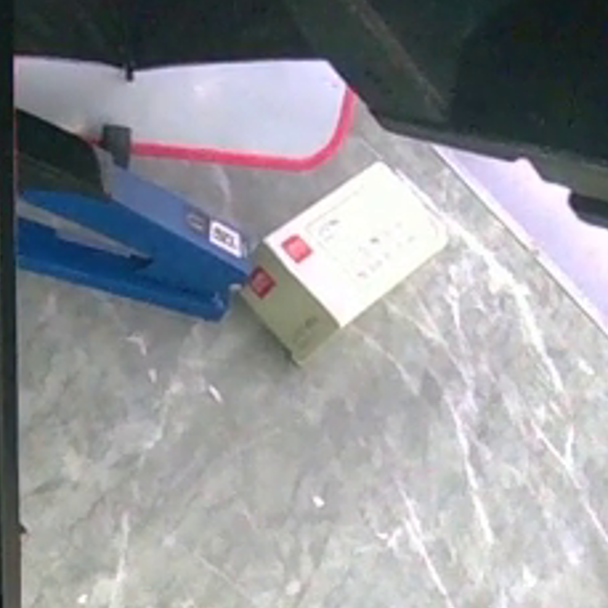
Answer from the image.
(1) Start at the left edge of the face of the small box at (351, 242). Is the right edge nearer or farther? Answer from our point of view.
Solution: farther
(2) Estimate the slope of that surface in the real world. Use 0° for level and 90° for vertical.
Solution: 2°
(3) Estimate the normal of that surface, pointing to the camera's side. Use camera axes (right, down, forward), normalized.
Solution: x=0.57, y=-0.51, z=-0.65
